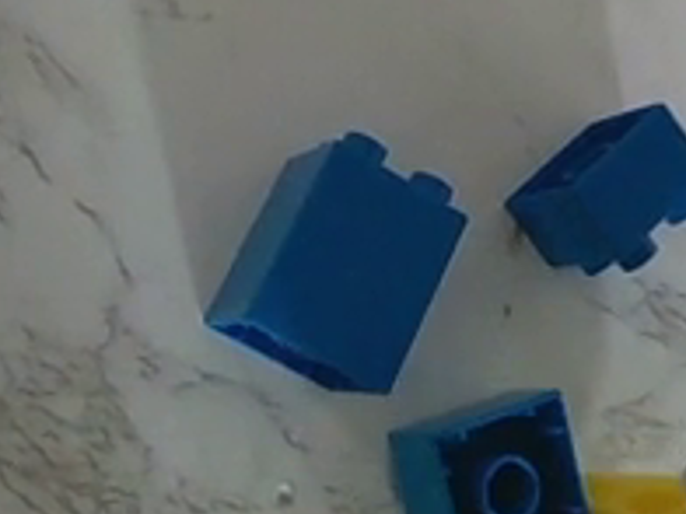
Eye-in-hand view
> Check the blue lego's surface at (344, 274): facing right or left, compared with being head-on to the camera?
Right
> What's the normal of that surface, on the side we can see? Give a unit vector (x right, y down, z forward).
[0.32, -0.06, -0.94]
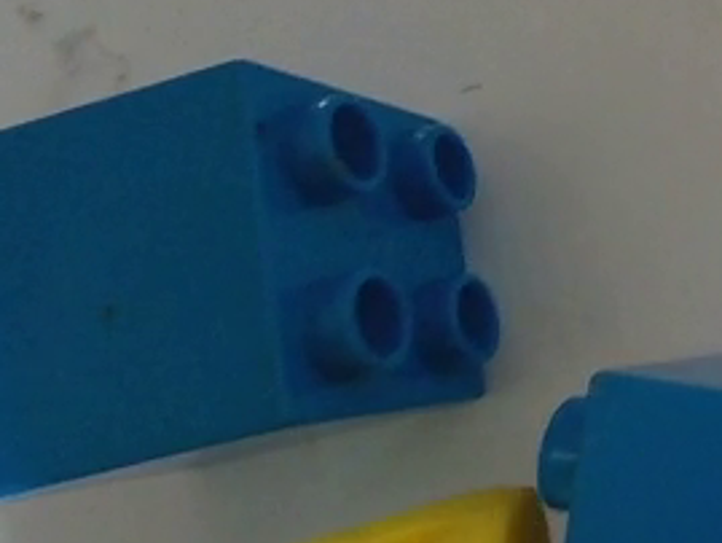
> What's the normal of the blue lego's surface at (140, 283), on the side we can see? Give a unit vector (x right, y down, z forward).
[-0.57, -0.05, -0.82]
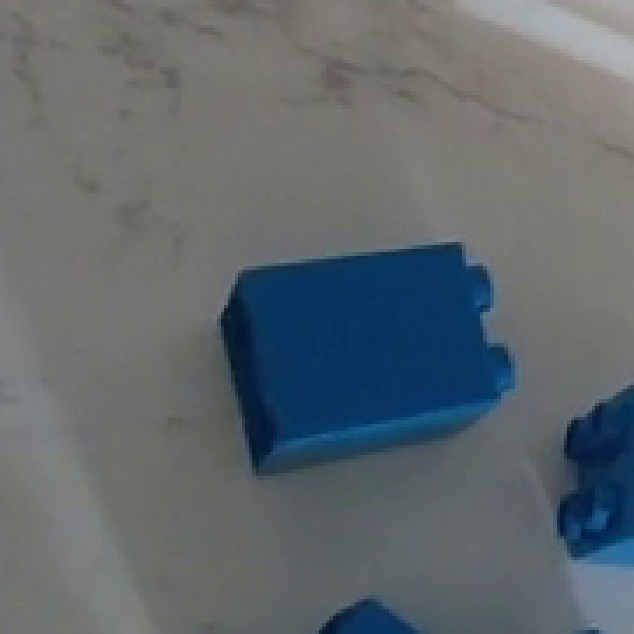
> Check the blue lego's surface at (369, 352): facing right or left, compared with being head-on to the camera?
Right
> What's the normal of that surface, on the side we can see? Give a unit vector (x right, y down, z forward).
[0.15, -0.26, -0.95]
